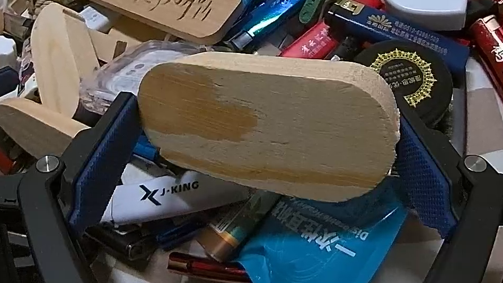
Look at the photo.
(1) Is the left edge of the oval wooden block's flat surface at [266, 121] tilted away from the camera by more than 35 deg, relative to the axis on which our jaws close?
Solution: nope
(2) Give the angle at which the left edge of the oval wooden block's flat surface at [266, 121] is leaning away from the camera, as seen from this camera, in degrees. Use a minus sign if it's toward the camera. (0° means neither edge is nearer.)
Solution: 20
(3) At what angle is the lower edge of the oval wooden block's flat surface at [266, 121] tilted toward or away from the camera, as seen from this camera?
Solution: away by 32 deg
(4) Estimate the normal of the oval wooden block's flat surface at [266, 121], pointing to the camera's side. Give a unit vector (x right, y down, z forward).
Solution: (-0.34, 0.55, -0.76)
